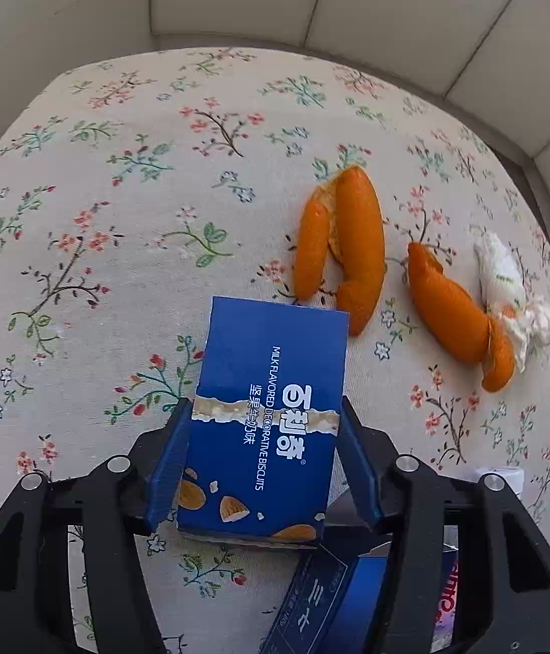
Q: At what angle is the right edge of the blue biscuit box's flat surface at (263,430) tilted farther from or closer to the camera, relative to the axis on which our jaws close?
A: 0°.
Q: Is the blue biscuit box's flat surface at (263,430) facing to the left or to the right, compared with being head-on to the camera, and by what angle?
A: Right by 1°.
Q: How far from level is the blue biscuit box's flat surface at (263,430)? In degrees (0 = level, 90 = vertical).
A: 9°.
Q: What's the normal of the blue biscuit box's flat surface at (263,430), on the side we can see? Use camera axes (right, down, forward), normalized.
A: [0.05, -0.30, -0.95]
